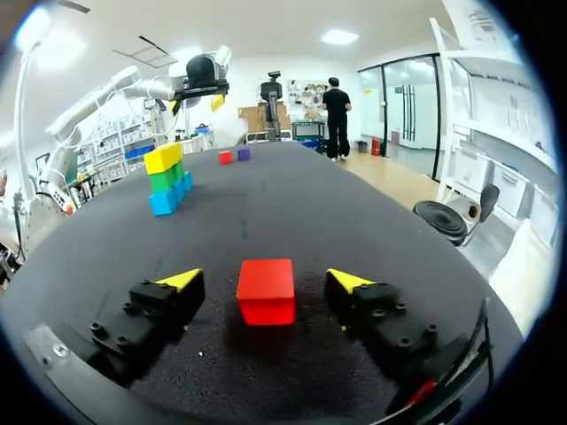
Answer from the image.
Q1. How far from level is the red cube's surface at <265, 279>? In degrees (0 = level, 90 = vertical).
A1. 2°.

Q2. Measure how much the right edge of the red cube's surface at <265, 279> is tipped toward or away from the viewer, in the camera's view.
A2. Toward the viewer by 5°.

